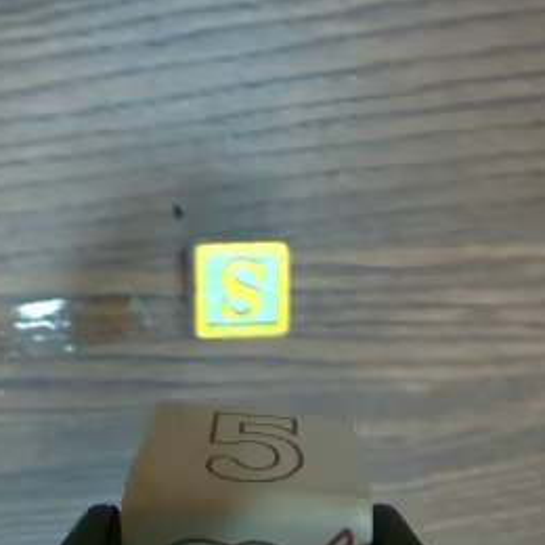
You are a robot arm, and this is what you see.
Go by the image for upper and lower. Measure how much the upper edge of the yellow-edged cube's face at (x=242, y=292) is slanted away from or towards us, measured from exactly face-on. 8° towards
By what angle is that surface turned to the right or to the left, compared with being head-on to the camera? 8° right
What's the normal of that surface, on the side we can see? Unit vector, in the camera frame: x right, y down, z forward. (0.18, 0.11, -0.98)
